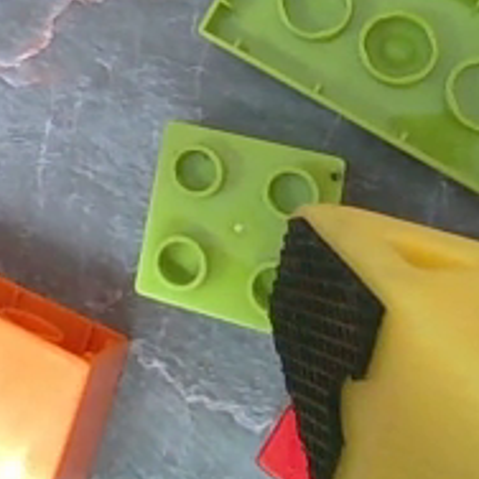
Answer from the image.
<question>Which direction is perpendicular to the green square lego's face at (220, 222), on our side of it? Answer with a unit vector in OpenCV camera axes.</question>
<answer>[-0.14, 0.01, -0.99]</answer>
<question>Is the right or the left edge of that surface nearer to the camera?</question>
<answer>right</answer>
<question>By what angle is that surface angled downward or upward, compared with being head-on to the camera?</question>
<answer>0 deg</answer>
